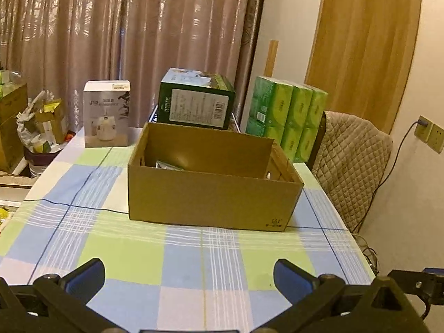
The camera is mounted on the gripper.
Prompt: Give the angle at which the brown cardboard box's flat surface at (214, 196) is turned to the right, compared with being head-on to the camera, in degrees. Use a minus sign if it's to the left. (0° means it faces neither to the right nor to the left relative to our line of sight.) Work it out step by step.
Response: Normal (right, down, forward): x=0.11, y=0.51, z=-0.85
Result: 6

